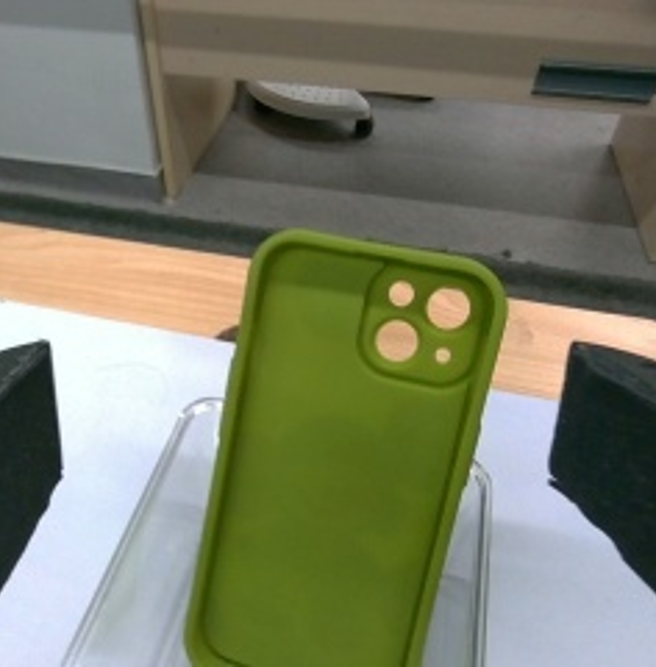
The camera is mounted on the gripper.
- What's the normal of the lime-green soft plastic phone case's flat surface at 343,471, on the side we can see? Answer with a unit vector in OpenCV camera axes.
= (-0.08, 0.07, -0.99)
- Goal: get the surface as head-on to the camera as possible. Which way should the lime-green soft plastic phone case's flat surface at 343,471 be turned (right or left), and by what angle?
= Turn it 3° right
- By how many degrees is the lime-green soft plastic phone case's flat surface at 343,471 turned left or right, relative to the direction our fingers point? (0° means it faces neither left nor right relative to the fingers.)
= 12° left
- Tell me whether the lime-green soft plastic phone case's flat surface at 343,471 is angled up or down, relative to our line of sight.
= Down
